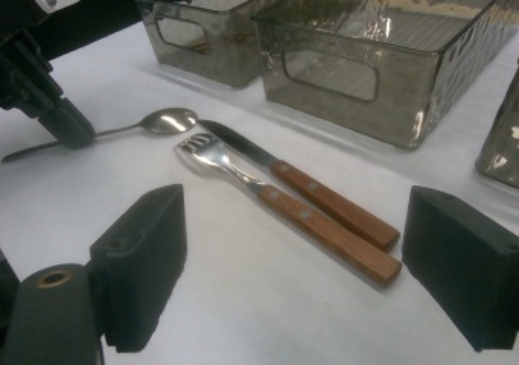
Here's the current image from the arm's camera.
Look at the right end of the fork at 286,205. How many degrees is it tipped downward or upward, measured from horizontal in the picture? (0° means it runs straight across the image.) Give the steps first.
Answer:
Ends: right 394,278; left 184,136
Result: 34° downward
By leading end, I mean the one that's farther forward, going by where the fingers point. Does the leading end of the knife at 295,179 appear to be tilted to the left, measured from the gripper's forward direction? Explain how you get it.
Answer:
Ends: left 201,118; right 394,244
Axis, right to left (right, down, forward): [-0.63, -0.46, 0.63]
Fingers: [0.01, -0.31, 0.95]
Result: yes
